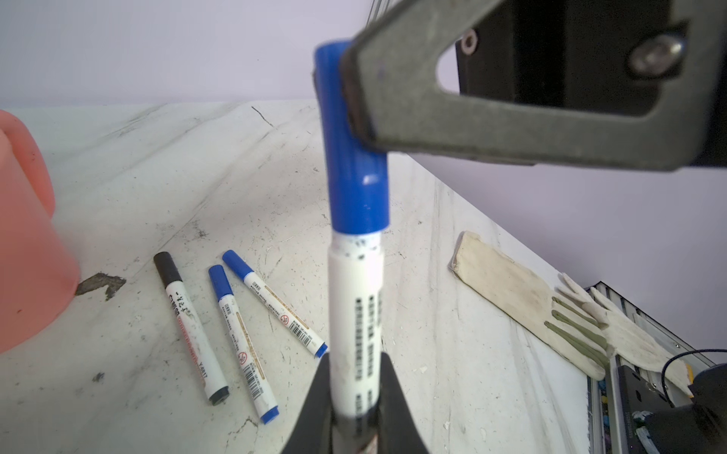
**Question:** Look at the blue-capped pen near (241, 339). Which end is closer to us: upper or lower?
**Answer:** The lower end

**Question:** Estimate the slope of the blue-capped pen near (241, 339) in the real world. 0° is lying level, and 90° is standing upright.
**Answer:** 1 deg

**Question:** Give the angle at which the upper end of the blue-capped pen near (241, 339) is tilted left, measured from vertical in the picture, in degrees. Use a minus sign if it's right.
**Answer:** 20

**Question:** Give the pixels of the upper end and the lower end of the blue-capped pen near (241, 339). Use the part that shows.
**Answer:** (214, 265) and (271, 421)

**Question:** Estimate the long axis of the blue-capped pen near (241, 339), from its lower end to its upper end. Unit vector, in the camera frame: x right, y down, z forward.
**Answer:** [-0.57, -0.70, 0.44]

